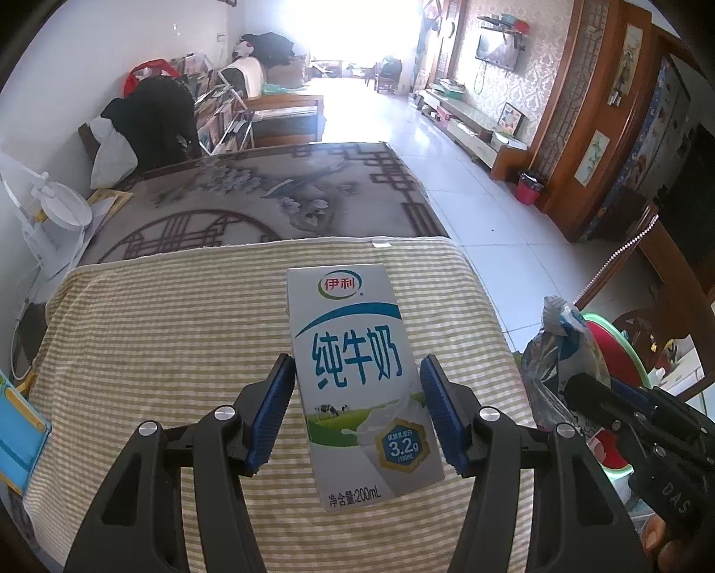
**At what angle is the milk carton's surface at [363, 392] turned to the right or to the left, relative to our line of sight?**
To the right by 11 deg.

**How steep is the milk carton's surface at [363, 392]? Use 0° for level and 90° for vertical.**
9 deg.

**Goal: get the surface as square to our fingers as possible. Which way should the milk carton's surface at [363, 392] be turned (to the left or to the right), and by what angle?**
Turn it to the left by 12 deg.

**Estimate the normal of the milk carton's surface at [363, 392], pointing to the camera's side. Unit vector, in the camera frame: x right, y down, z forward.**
[0.17, -0.49, -0.85]

